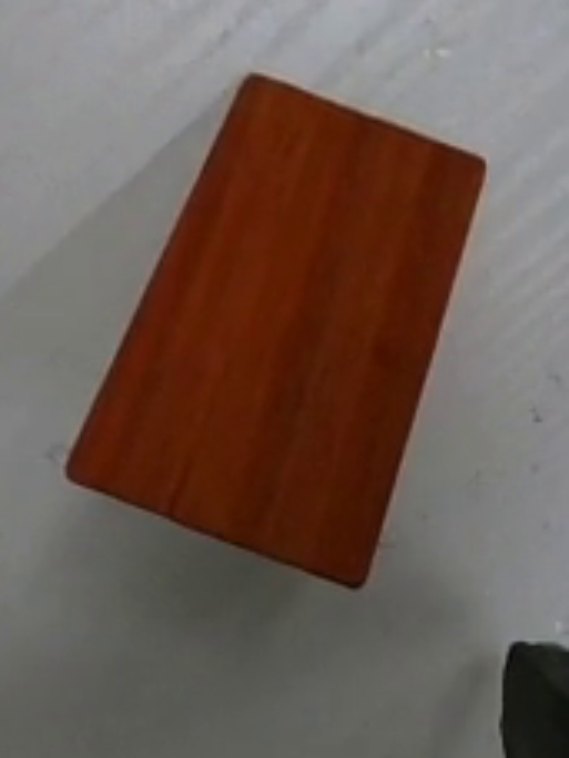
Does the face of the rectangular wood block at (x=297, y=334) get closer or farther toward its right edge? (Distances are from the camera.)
farther
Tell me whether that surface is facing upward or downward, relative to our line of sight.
up
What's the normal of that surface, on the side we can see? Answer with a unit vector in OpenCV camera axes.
(0.30, -0.48, -0.83)
